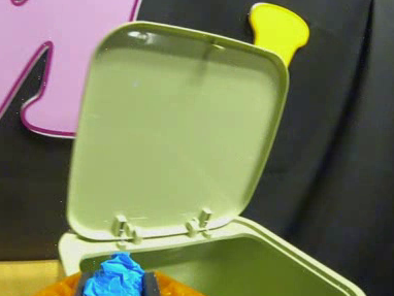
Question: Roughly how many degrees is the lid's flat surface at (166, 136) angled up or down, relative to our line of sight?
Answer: 22 degrees down.

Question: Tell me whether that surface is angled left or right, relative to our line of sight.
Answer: Right.

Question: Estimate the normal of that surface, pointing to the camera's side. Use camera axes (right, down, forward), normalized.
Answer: x=0.52, y=0.37, z=-0.77

